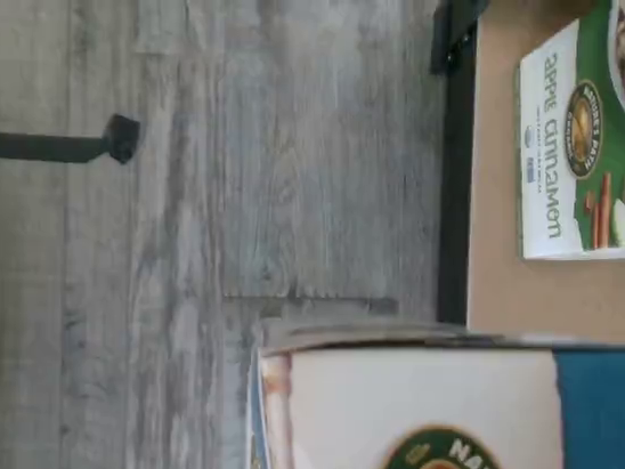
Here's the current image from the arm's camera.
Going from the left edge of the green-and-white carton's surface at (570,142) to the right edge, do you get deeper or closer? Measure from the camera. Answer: closer
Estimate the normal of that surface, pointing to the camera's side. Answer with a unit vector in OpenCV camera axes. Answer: x=-0.99, y=0.01, z=-0.14
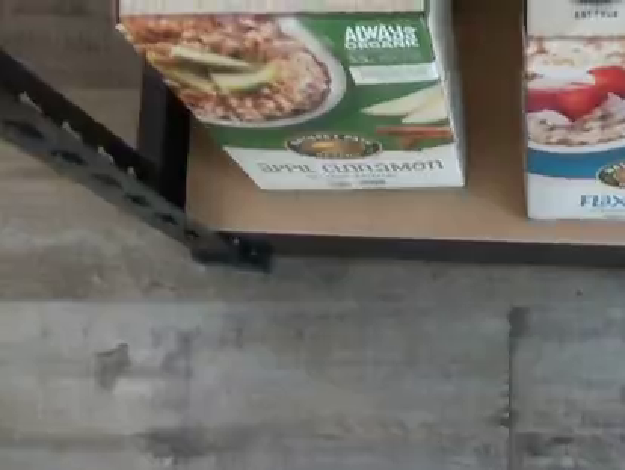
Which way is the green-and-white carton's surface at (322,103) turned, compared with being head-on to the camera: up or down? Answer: down
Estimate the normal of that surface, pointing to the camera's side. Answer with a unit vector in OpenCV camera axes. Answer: x=-0.04, y=0.96, z=-0.28
